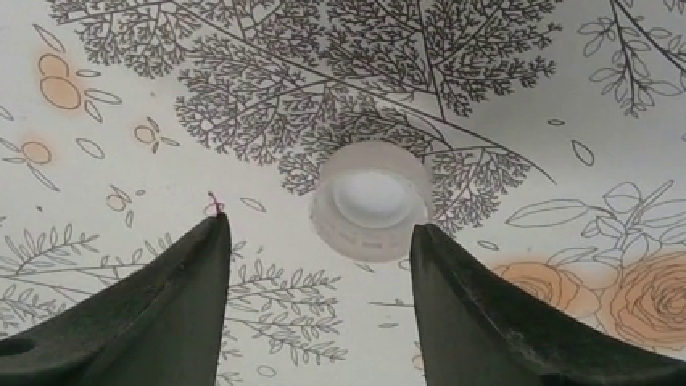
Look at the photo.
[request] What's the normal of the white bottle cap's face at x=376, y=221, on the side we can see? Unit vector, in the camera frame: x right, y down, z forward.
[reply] (-0.13, 0.50, -0.86)
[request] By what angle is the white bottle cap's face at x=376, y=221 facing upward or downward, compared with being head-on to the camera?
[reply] 32° down
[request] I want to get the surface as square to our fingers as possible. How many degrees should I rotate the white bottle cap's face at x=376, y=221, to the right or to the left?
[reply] Turn it 9° right
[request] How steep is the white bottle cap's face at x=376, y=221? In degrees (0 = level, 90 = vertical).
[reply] 7°
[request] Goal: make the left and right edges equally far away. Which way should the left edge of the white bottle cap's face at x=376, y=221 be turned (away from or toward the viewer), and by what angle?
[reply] Turn it 6° toward the viewer
